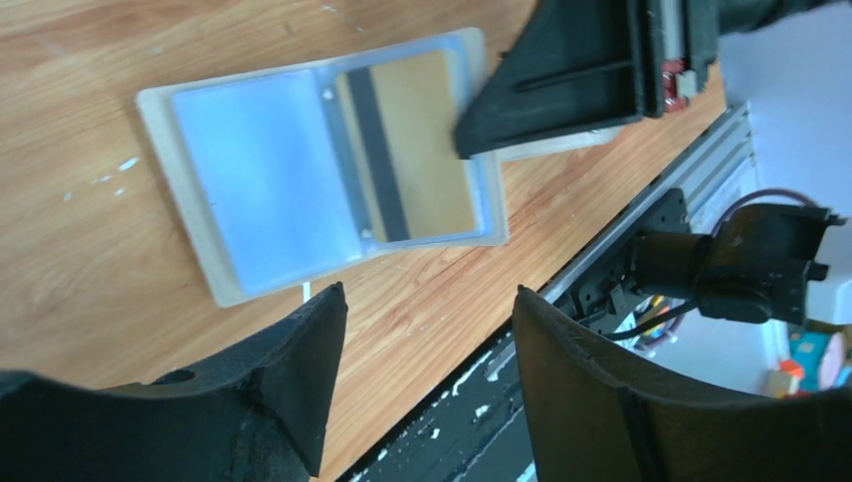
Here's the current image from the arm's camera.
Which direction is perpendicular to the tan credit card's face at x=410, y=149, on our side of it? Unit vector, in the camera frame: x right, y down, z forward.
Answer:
(-0.26, 0.33, -0.91)
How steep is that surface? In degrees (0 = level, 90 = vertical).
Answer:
51 degrees.
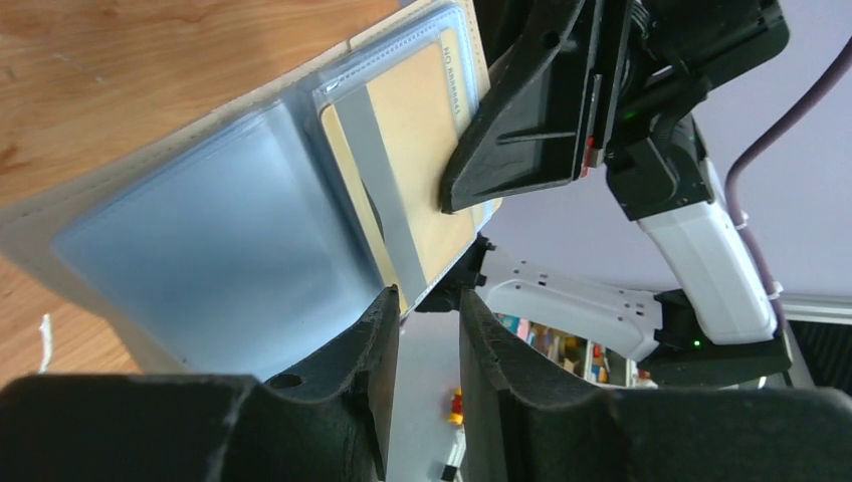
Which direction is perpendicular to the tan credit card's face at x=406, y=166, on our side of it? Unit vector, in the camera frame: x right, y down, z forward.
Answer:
(0.78, 0.27, -0.57)
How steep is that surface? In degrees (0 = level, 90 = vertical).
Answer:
18 degrees.
